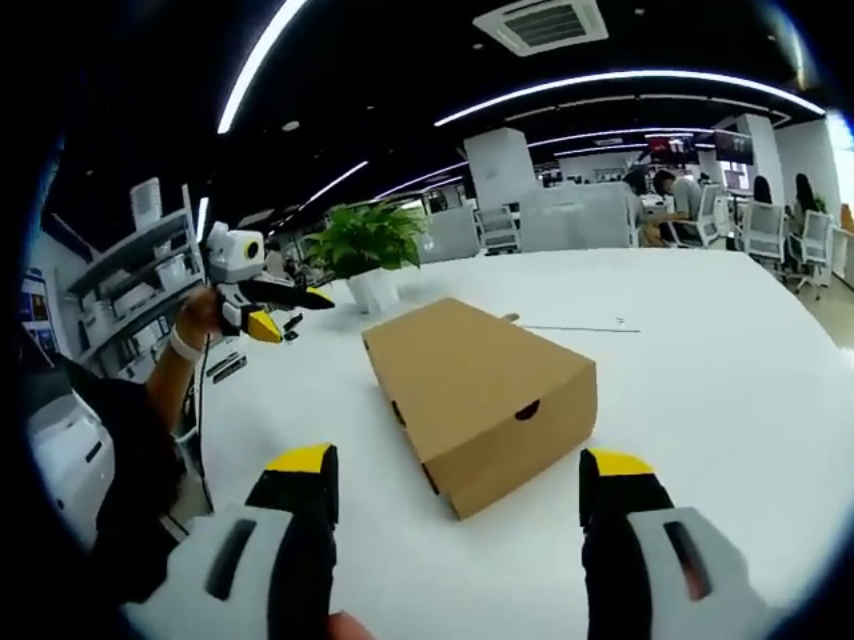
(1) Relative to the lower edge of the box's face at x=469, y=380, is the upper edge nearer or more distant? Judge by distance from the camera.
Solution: More distant.
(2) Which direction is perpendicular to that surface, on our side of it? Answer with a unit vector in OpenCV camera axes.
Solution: x=-0.28, y=-0.90, z=-0.34
